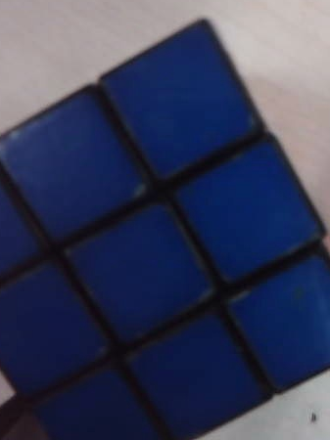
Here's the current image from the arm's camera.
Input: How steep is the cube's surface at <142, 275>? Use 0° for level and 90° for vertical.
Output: 2°
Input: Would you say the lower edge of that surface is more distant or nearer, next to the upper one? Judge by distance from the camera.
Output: more distant
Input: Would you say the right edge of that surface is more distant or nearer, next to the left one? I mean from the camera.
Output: nearer
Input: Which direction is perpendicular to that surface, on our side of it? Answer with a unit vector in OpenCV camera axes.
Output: (-0.18, 0.19, -0.97)
